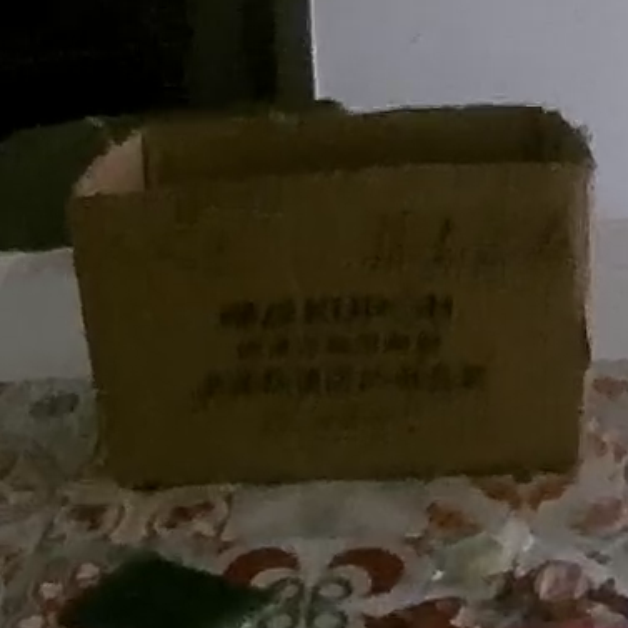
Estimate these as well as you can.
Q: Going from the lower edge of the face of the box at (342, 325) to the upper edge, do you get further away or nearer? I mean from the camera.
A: Nearer
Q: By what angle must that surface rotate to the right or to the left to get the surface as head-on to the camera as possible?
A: Turn it to the right by 4 degrees
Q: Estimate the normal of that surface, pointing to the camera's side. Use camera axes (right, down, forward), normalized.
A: x=-0.09, y=0.39, z=-0.92
